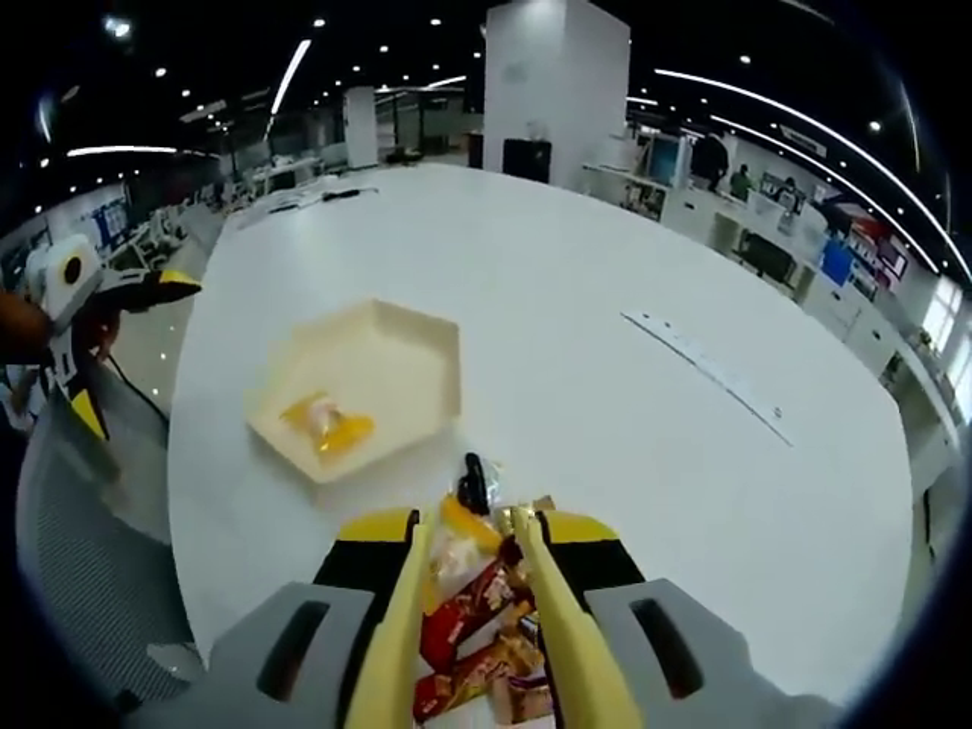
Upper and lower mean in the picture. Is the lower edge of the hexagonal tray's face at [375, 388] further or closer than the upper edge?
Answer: closer
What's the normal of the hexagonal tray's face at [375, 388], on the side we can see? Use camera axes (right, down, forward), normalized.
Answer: (0.03, -0.73, -0.68)
